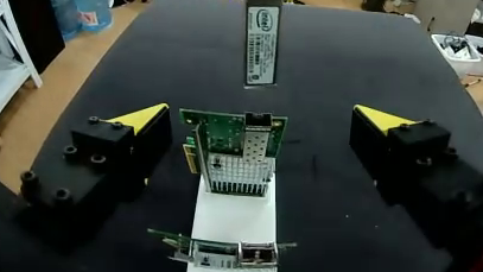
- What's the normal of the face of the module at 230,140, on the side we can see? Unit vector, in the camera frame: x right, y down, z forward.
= x=-0.07, y=0.77, z=-0.63
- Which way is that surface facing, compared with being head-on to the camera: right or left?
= left
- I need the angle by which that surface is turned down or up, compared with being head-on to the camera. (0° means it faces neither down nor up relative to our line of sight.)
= down by 52°
